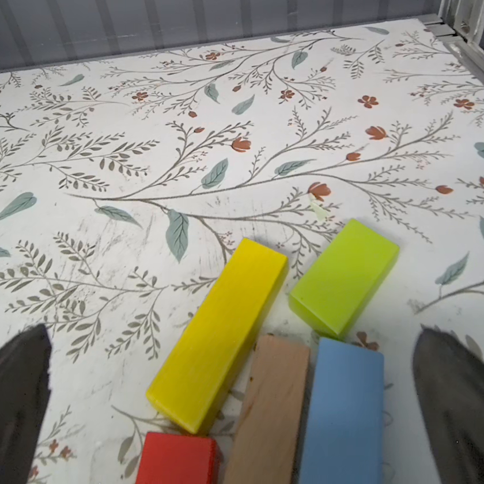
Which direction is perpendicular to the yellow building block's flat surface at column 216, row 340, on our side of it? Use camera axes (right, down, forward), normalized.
(-0.10, -0.59, -0.80)
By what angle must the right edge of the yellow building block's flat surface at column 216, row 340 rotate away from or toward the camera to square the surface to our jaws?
Turn it 6 deg away from the camera
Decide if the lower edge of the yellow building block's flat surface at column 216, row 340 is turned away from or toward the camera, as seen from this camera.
Toward the camera
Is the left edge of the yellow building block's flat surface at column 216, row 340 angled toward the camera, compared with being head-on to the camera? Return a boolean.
False
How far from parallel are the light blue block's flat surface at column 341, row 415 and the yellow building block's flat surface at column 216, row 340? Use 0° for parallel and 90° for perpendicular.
2 deg
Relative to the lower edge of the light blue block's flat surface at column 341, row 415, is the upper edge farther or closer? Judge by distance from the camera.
Farther
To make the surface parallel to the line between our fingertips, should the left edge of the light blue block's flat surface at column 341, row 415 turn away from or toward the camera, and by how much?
Turn it 7 deg toward the camera
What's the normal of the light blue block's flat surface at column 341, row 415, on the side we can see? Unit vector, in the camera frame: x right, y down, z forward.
(-0.12, -0.61, -0.78)
